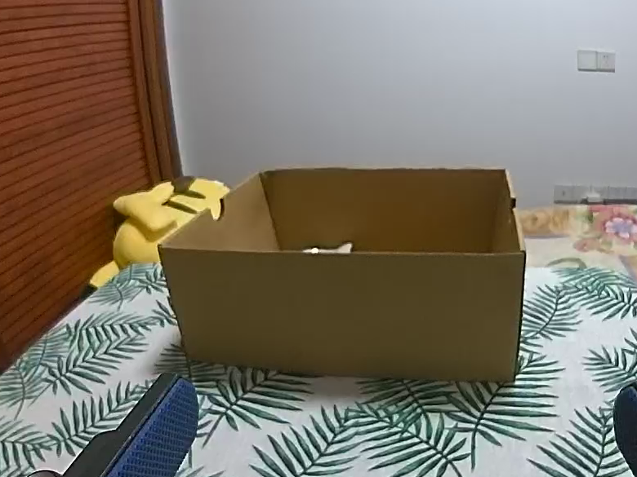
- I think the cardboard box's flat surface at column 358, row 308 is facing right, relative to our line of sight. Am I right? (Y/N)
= N
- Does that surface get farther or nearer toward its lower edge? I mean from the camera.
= farther
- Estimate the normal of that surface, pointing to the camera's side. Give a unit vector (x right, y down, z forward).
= (-0.27, 0.43, -0.86)
